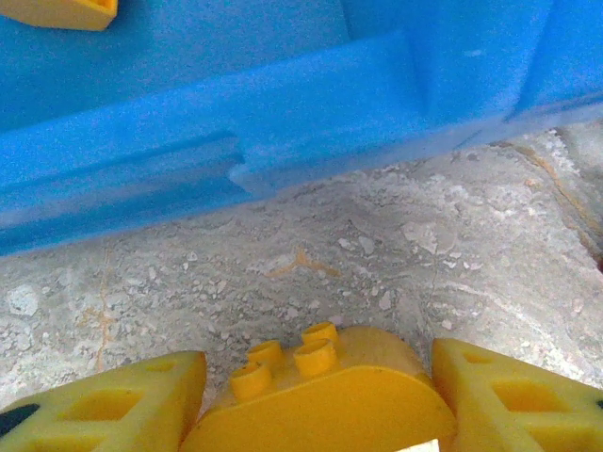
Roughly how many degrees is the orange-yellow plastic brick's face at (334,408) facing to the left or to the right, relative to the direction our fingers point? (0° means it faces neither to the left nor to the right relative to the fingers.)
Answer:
3 degrees left
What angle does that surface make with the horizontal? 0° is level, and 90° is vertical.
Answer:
2 degrees
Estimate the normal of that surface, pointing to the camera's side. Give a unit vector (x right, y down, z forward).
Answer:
x=-0.07, y=0.03, z=-1.00
